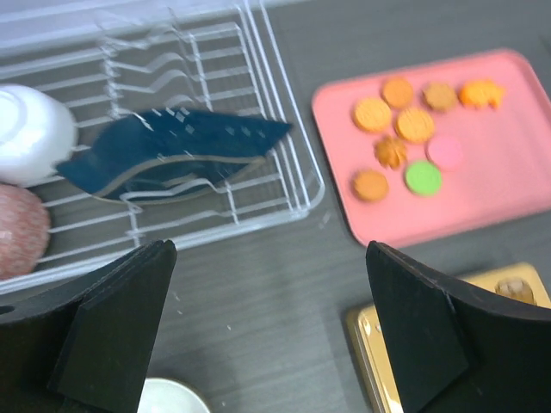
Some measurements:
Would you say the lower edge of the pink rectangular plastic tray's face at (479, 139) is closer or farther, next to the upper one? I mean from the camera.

Closer.

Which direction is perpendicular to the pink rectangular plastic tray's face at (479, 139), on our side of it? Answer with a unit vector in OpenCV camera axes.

(0.03, -0.29, -0.96)

